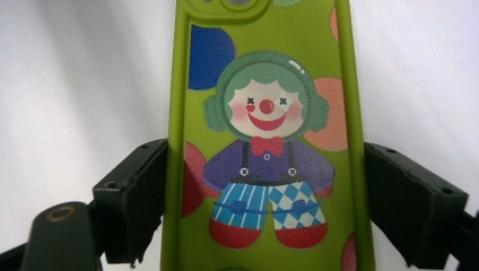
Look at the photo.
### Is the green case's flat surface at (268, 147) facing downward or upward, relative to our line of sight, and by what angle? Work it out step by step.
Normal (right, down, forward): x=-0.01, y=-0.22, z=-0.98
Result: 10 deg upward.

